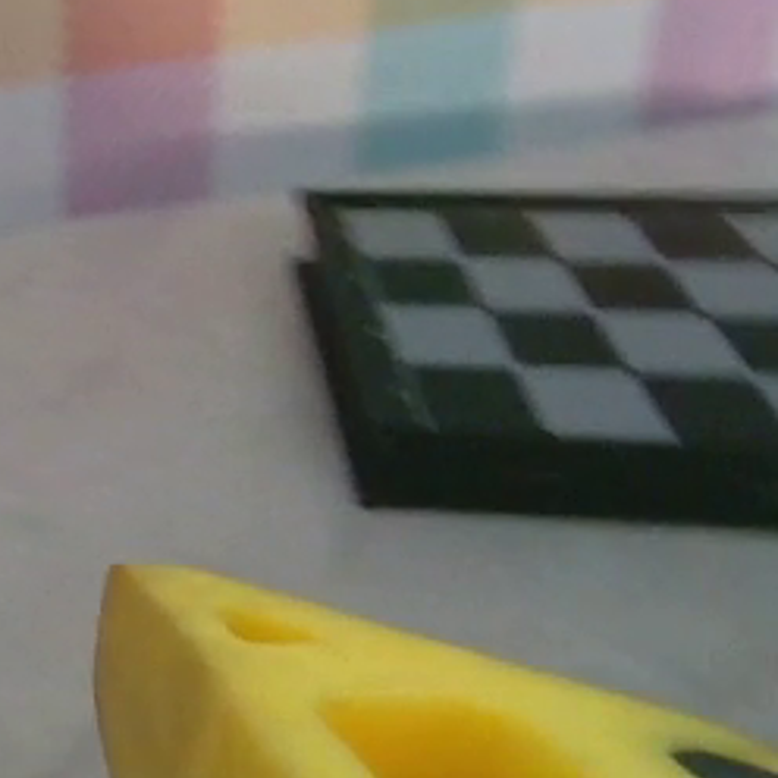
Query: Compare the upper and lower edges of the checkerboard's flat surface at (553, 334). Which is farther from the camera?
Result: Upper.
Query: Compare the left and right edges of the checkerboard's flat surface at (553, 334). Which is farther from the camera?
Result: Right.
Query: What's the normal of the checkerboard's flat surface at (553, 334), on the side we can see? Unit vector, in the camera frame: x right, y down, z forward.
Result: x=0.14, y=-0.79, z=-0.59
